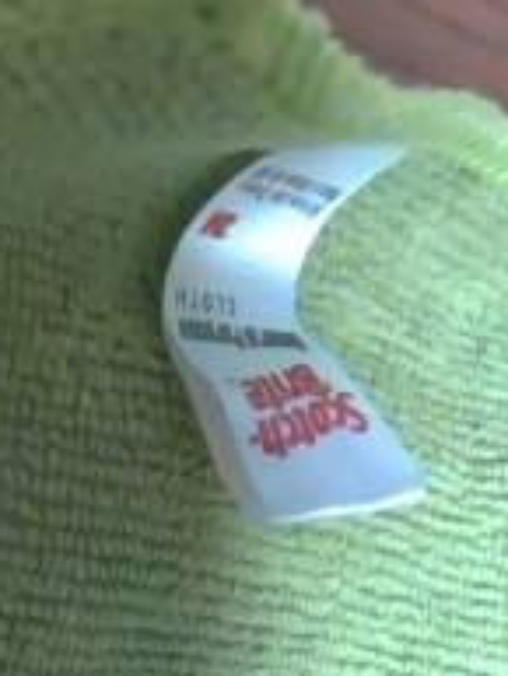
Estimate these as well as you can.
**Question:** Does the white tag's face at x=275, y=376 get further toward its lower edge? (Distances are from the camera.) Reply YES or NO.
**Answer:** NO

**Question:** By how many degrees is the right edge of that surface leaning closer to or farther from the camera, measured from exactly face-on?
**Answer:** 29° farther

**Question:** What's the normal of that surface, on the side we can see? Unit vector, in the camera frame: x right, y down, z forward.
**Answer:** (0.45, -0.35, -0.82)

